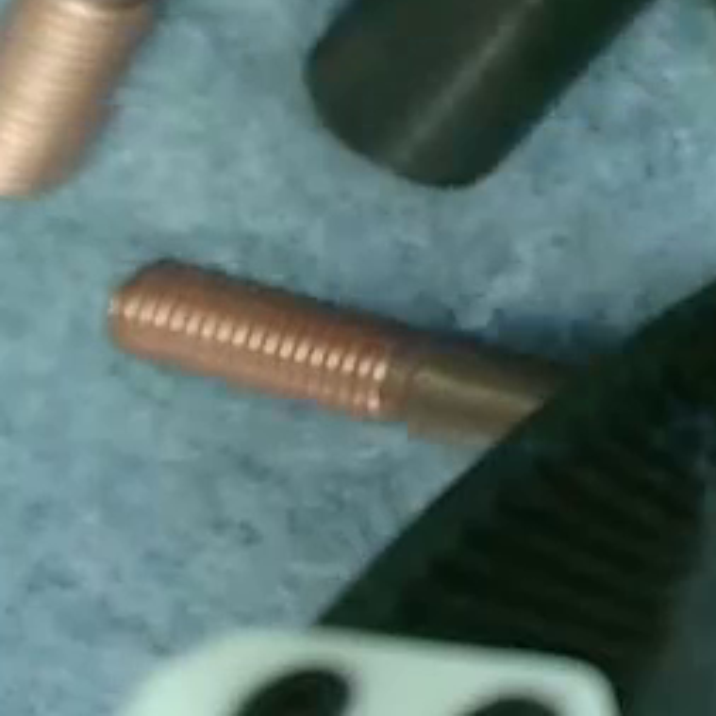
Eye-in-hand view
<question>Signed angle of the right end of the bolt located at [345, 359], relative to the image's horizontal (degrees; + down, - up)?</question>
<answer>15</answer>
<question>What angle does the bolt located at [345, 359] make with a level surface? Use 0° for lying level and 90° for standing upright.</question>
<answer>4°.</answer>
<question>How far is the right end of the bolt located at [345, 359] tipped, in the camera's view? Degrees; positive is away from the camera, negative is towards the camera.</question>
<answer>-21</answer>
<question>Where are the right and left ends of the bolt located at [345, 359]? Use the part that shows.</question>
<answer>[556, 414] and [111, 297]</answer>
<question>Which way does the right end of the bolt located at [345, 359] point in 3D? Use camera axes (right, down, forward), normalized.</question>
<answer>x=0.89, y=0.29, z=-0.34</answer>
